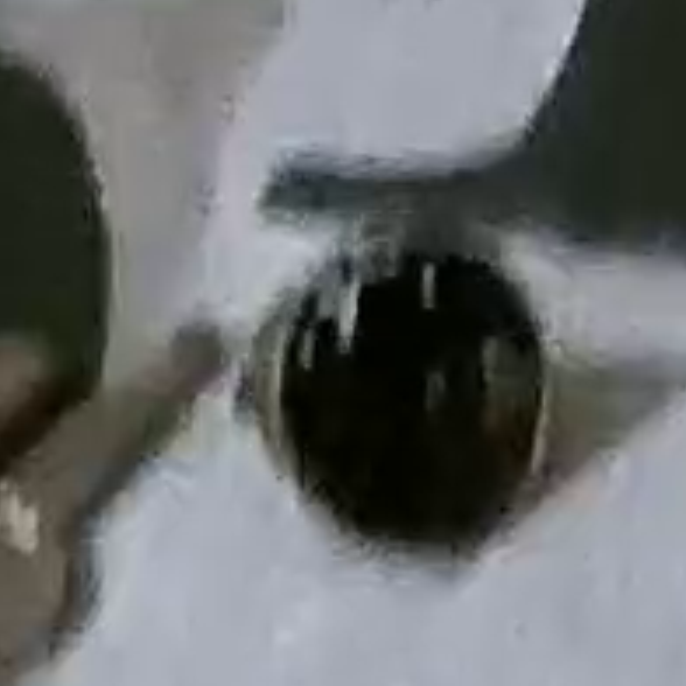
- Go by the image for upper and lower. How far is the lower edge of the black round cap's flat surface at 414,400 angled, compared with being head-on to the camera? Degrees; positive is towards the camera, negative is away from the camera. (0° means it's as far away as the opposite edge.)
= -4
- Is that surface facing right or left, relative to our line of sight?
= Right
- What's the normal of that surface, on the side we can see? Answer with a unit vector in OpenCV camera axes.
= (0.39, 0.04, -0.92)
